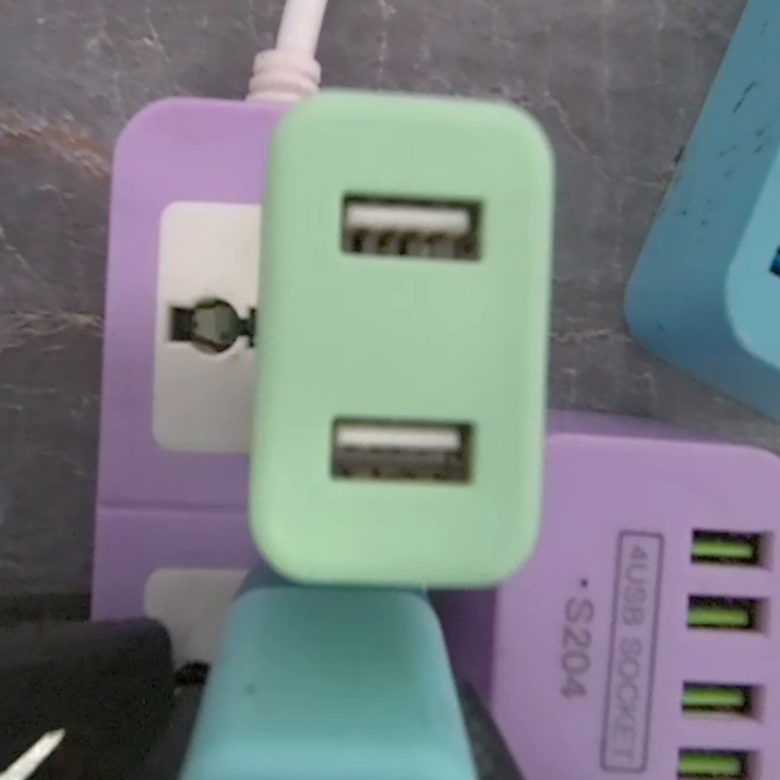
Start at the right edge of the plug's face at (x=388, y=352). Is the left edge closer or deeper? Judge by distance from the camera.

closer

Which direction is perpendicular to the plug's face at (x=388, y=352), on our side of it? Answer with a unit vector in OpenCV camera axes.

(0.17, 0.10, -0.98)

